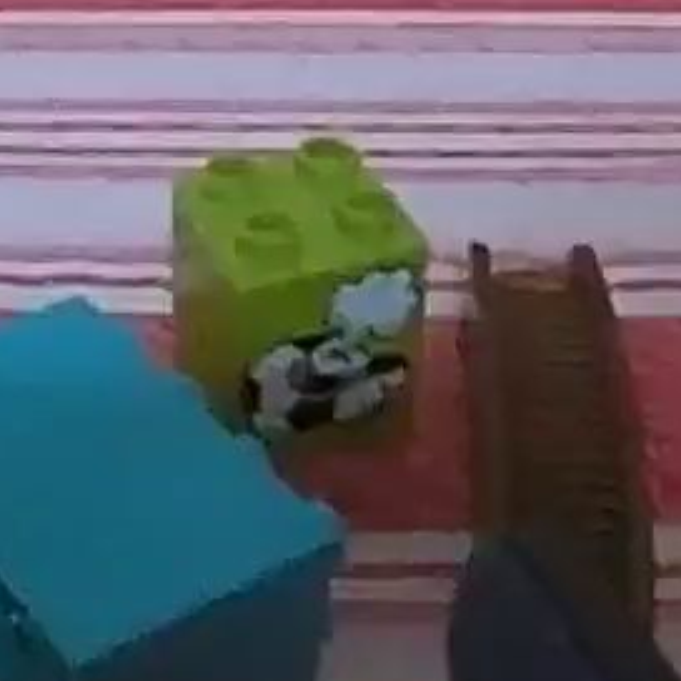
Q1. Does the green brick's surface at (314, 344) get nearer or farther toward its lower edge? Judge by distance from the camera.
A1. farther

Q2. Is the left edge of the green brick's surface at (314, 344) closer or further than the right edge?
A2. closer

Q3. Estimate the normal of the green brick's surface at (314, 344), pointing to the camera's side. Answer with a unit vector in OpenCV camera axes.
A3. (0.38, 0.56, -0.74)

